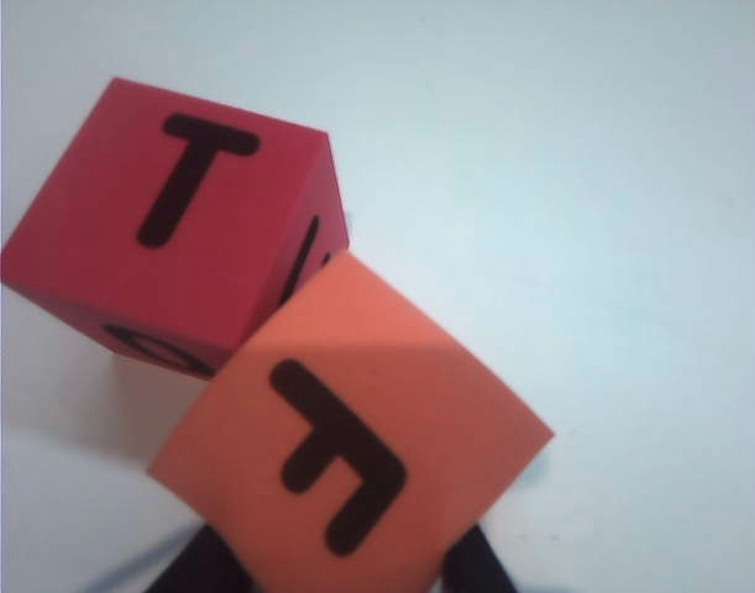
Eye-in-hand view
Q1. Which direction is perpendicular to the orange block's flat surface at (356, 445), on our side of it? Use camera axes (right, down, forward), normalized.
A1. x=0.00, y=-0.34, z=-0.94

